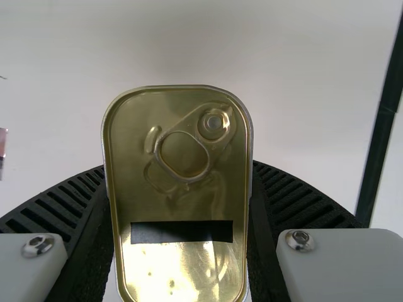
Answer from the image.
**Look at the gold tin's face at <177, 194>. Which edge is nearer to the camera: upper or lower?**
upper

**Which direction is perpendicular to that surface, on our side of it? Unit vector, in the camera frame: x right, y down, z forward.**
[0.00, 0.14, -0.99]

